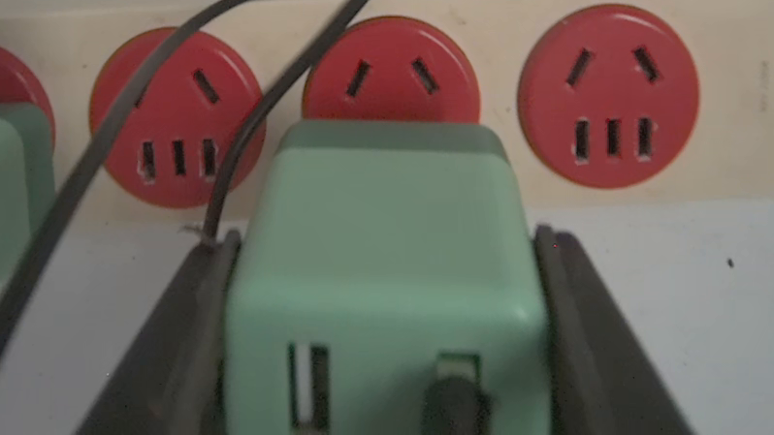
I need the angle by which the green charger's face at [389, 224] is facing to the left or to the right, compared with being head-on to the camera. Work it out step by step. Normal (right, down, forward): (0.04, -0.85, -0.52)
Result: right by 5 degrees
